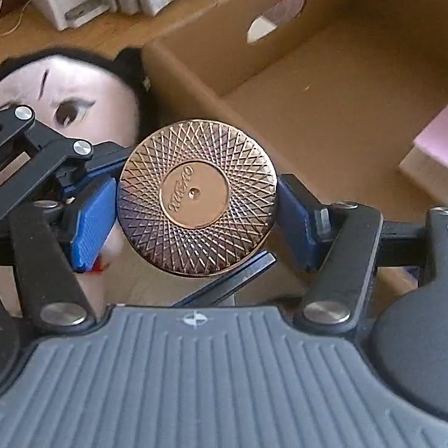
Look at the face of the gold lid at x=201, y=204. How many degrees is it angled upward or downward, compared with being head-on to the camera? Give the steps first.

Normal (right, down, forward): x=-0.08, y=-0.09, z=-0.99
Result: 8 degrees upward

